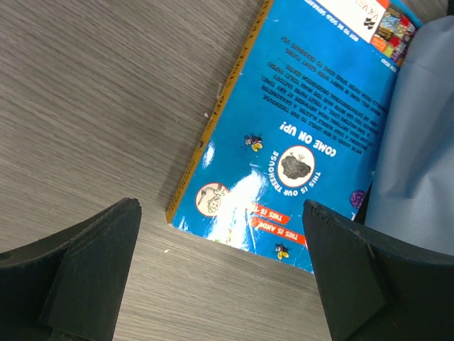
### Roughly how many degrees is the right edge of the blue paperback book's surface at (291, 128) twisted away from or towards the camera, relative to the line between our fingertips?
16 degrees away

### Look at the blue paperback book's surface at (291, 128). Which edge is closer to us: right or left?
left

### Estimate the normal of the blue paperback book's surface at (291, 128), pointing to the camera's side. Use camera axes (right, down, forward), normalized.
[0.29, 0.25, -0.92]

